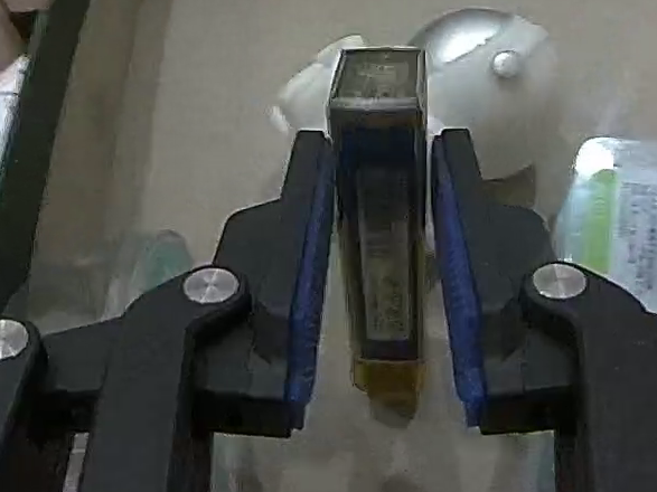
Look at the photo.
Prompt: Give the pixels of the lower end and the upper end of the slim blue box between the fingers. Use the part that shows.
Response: (388, 417) and (377, 46)

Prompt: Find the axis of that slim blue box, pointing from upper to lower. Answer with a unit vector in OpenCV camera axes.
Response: x=0.06, y=0.79, z=0.61

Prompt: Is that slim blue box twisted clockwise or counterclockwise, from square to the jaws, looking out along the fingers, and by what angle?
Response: 2° counterclockwise.

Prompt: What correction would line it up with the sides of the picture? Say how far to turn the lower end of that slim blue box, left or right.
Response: Turn it 2° left.

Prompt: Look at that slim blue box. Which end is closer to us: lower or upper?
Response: Upper.

